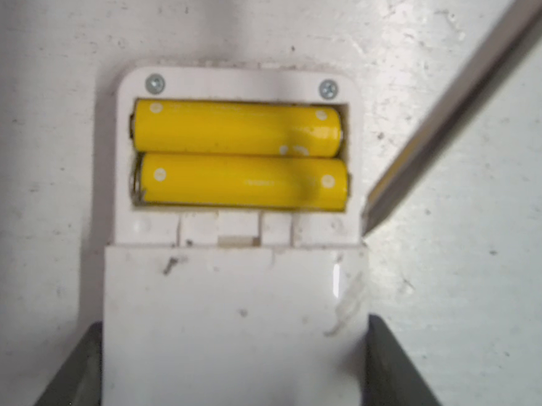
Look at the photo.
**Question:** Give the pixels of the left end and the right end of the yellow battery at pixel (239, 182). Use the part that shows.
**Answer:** (135, 178) and (347, 186)

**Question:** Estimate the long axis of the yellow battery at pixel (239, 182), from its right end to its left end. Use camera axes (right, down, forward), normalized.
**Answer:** (-0.99, -0.01, -0.14)

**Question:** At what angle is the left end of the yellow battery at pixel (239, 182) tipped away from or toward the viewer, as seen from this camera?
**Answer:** Toward the viewer by 4 deg

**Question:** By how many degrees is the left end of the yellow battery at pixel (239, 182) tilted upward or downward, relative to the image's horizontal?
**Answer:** Upward by 2 deg

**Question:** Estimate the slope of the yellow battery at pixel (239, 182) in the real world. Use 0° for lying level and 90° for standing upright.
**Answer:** 3 deg

